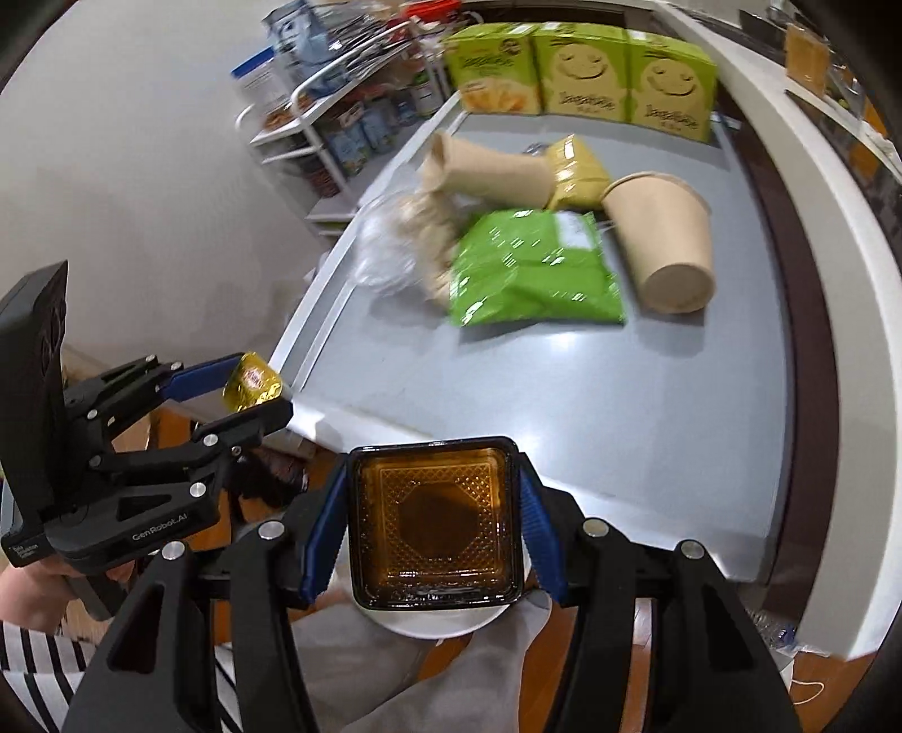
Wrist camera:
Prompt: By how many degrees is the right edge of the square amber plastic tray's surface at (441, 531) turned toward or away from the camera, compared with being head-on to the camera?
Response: Toward the camera by 4°.

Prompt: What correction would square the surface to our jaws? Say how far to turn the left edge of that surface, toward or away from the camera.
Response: Turn it toward the camera by 6°.

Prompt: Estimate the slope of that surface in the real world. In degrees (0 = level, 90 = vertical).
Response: 12°.

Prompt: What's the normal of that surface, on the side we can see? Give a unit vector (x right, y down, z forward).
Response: x=-0.05, y=-0.38, z=-0.92

